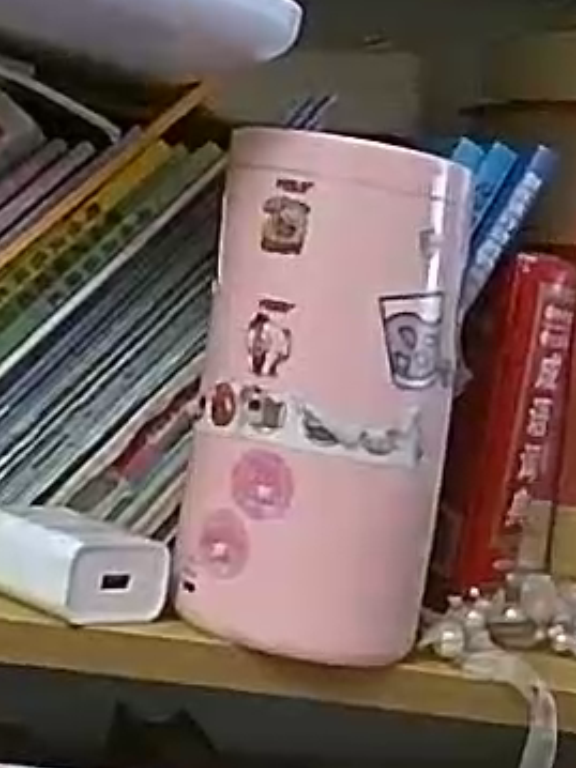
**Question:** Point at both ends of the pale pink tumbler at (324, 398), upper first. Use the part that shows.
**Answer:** (347, 136) and (289, 660)

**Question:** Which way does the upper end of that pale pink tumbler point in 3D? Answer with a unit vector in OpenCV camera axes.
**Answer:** x=0.13, y=-0.99, z=-0.04

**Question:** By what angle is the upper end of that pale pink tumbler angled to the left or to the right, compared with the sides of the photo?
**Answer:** 6 degrees to the right

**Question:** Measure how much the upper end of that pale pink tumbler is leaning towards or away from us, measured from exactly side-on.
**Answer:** 2 degrees towards us

